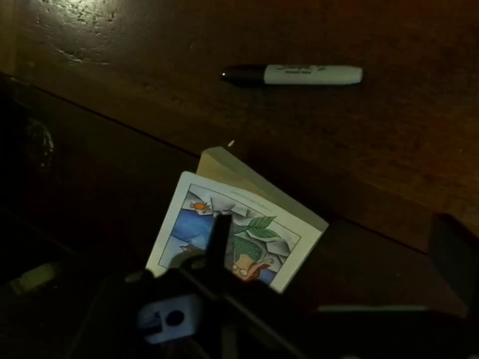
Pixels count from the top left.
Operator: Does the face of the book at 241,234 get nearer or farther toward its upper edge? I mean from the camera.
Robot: nearer
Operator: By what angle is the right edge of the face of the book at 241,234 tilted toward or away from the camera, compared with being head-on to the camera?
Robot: 15 degrees toward the camera
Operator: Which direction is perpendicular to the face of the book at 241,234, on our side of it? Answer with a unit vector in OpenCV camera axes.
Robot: (-0.22, 0.42, -0.88)
